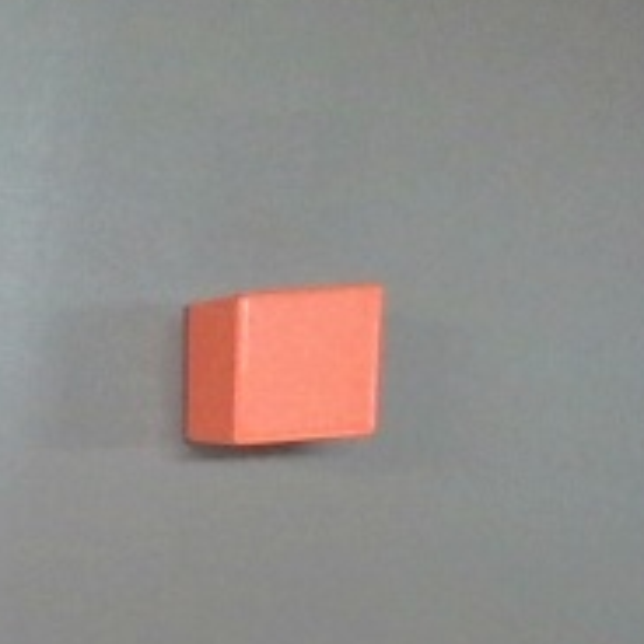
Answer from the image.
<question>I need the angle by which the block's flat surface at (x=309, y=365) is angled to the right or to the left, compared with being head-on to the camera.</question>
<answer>To the right by 22 deg.</answer>
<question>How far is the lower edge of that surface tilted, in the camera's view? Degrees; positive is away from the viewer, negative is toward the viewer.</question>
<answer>3</answer>
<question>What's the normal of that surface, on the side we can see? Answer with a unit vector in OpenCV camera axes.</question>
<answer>(0.38, 0.02, -0.93)</answer>
